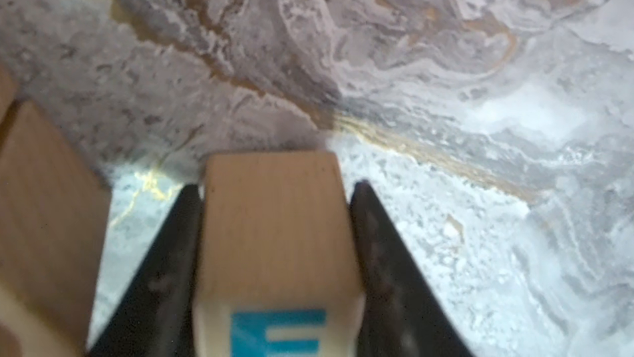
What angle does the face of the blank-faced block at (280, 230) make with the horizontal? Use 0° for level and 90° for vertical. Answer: 89°
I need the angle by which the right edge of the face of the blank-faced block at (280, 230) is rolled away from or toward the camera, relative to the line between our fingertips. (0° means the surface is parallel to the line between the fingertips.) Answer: 3° away
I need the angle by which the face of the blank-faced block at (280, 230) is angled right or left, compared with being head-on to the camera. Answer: 3° right
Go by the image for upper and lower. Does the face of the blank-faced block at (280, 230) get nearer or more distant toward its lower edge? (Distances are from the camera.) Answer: nearer
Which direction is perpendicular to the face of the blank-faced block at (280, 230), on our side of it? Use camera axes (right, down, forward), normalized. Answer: x=0.08, y=-0.68, z=-0.73
